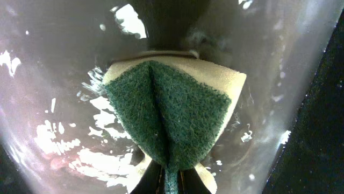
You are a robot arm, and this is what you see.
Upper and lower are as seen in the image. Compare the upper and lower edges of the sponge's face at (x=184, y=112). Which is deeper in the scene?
The lower edge
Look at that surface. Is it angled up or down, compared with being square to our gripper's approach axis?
Up
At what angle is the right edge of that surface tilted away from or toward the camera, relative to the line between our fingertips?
Toward the camera by 24 degrees
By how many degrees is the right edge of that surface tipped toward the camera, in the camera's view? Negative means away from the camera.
21
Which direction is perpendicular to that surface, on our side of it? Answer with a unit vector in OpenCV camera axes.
[-0.40, 0.23, -0.89]
